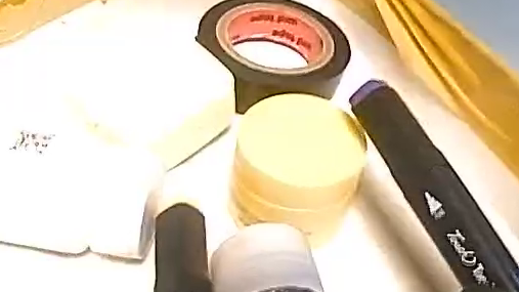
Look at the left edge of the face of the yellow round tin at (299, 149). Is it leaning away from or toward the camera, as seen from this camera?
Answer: toward
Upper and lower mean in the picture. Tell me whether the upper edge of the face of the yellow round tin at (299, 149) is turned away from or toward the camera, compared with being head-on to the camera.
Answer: away
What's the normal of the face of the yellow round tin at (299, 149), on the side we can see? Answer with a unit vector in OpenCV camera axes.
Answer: (0.14, -0.69, -0.71)
